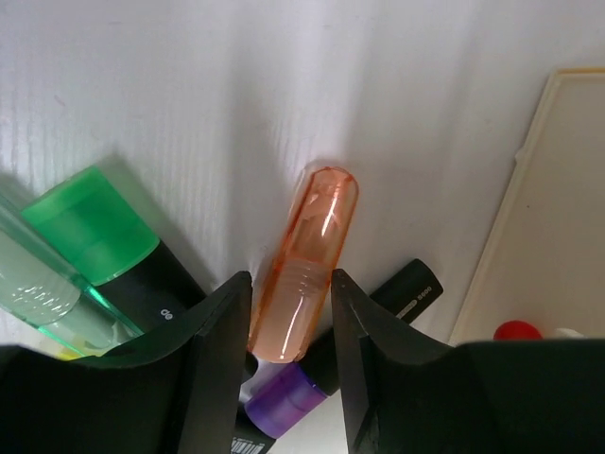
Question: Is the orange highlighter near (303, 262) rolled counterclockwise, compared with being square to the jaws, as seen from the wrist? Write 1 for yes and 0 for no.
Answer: 0

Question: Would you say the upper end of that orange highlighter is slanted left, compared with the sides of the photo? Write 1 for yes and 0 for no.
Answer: 0

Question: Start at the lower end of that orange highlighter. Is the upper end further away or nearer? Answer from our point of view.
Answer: Nearer

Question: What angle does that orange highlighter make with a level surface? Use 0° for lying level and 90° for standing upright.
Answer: 4°

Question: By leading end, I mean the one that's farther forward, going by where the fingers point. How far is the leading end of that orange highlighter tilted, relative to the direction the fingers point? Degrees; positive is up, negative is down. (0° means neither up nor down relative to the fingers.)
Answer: 52

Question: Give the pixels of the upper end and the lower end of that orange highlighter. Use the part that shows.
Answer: (336, 166) and (270, 361)

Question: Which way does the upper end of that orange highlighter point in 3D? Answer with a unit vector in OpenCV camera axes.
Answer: [0.31, -0.93, -0.20]

